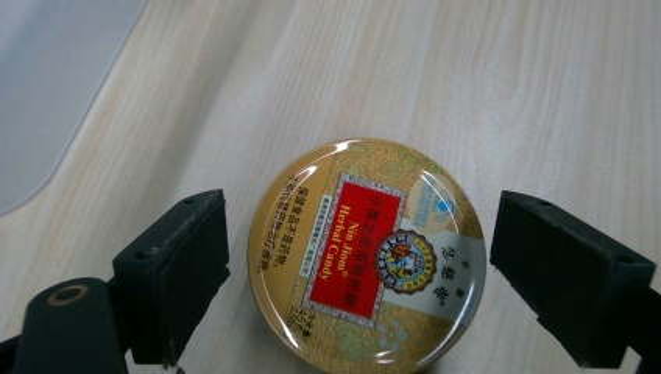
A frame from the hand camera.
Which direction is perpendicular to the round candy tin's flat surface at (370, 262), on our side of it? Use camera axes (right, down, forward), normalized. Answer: [0.02, -0.25, -0.97]
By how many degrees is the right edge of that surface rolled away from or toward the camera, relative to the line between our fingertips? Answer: away by 1°
